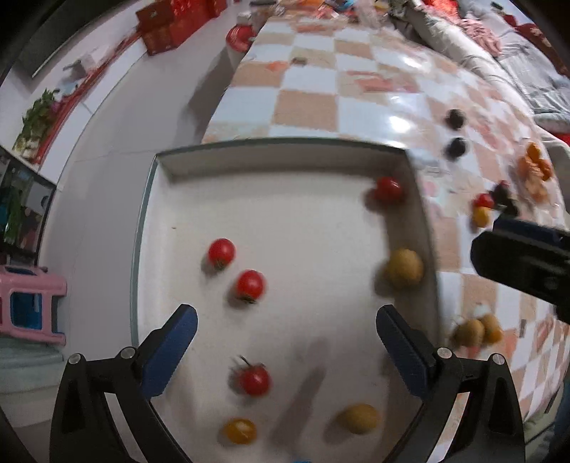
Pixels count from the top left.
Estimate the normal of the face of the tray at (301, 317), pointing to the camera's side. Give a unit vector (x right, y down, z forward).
[0.00, -0.30, -0.95]
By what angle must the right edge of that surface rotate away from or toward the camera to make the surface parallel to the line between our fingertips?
0 degrees
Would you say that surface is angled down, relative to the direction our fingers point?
nope
